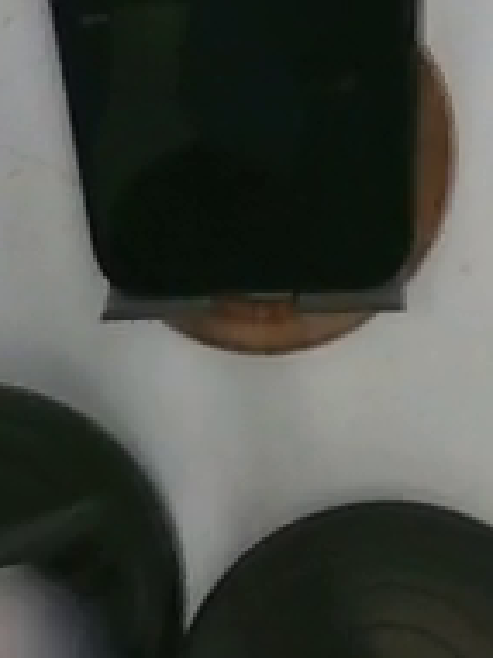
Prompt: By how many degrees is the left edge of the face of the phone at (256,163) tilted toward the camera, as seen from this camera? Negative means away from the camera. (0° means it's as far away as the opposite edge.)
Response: -4

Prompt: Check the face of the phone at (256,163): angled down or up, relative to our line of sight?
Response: down

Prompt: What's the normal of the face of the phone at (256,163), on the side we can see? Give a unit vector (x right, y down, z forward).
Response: x=-0.06, y=0.55, z=-0.84

